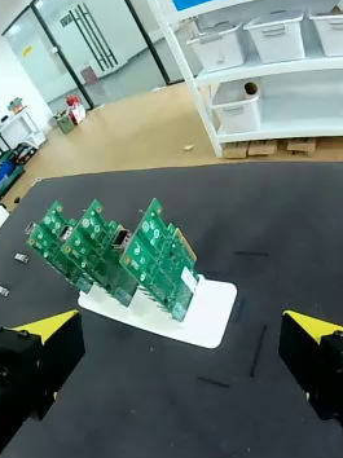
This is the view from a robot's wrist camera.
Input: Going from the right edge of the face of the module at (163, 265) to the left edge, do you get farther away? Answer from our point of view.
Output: No
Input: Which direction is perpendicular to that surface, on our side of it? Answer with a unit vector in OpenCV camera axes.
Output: x=0.85, y=0.07, z=-0.52
